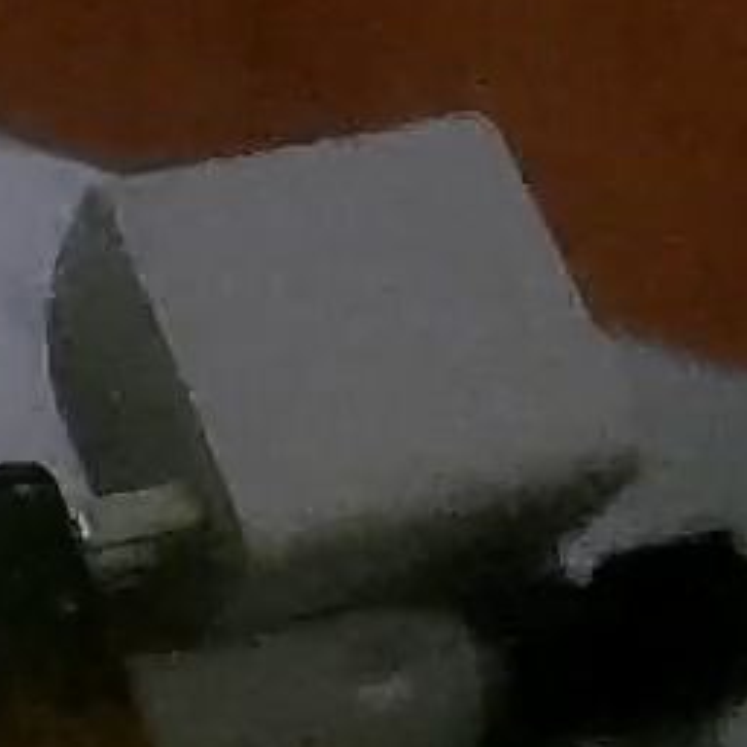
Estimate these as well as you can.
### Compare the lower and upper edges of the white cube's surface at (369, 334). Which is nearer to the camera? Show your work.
Normal (right, down, forward): [0.31, -0.46, -0.83]
Result: The lower edge

